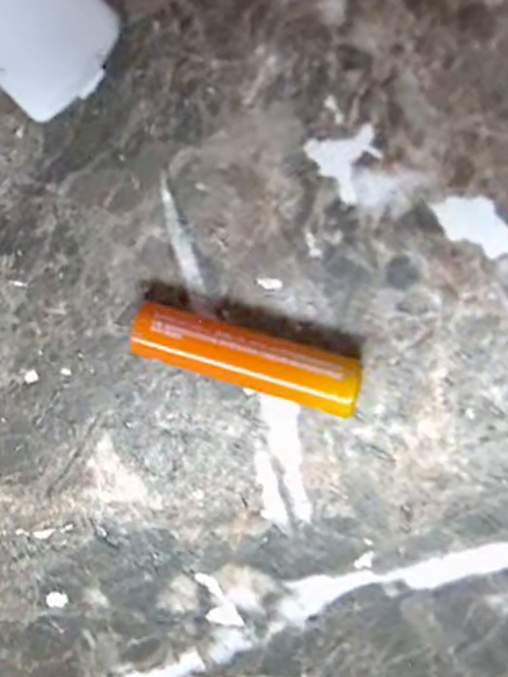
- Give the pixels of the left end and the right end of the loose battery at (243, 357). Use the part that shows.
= (133, 323) and (359, 393)
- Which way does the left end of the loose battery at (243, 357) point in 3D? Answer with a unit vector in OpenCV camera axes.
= (-0.96, -0.27, 0.04)
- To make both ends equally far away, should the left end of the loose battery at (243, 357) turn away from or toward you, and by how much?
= Turn it 3° toward me.
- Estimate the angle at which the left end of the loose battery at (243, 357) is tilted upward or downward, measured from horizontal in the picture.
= 17° up.
